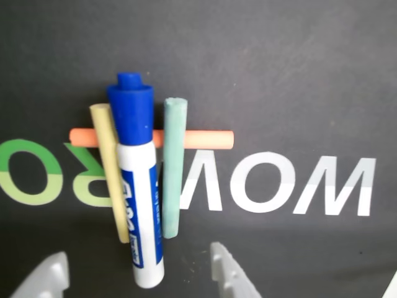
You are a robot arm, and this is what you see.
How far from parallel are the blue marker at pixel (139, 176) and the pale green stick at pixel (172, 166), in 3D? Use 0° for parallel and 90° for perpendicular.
4°
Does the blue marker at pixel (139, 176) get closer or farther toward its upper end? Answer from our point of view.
Closer
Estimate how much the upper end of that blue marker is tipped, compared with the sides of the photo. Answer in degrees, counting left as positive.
6
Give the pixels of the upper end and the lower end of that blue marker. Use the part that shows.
(127, 72) and (151, 287)
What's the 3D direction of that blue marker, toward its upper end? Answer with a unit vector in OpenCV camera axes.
[0.02, -0.91, -0.42]
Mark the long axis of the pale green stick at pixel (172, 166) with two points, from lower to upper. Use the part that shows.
(169, 238) and (175, 98)
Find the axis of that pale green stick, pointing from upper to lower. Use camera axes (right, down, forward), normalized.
[-0.09, 0.89, 0.45]
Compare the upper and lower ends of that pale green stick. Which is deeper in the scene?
Lower
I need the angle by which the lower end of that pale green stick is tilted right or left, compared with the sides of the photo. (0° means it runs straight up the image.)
Left by 3°
